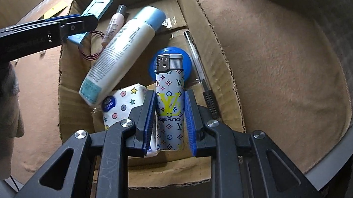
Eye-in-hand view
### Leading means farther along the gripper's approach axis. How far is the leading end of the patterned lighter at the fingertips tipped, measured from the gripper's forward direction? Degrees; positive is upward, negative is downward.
54

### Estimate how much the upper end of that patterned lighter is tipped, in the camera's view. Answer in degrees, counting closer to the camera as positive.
-4

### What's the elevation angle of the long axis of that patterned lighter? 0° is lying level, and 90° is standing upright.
3 degrees

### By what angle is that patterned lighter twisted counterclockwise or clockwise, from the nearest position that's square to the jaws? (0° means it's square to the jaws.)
0 degrees

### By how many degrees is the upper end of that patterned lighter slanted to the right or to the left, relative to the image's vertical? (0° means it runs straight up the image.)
0 degrees

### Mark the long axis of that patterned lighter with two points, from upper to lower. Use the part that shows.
column 170, row 53 and column 170, row 150

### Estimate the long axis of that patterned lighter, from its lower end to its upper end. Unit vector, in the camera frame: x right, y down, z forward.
(-0.01, -1.00, 0.09)

